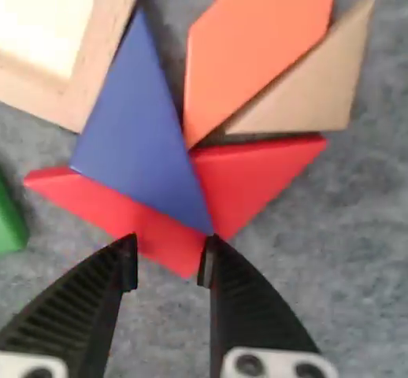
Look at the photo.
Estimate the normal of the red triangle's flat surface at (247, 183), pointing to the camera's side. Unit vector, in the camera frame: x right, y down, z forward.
[0.07, 0.55, -0.83]
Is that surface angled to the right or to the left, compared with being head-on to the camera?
to the right
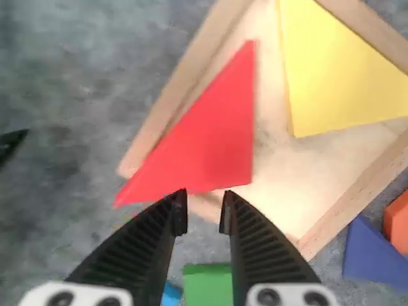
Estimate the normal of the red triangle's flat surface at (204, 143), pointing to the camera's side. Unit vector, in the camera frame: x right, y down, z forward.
[0.02, 0.43, -0.90]
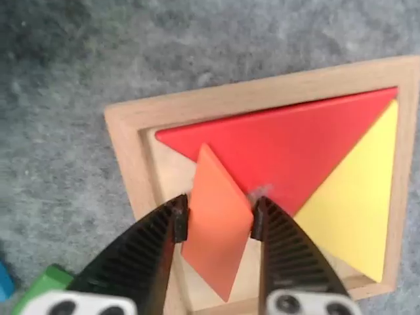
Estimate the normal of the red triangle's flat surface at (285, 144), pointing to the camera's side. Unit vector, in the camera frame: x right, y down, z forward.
[0.16, 0.36, -0.92]
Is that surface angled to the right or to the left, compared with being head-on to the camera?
to the right
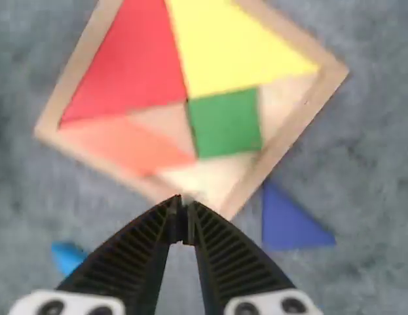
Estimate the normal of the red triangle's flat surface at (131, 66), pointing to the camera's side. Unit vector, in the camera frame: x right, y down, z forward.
[-0.01, 0.29, -0.96]
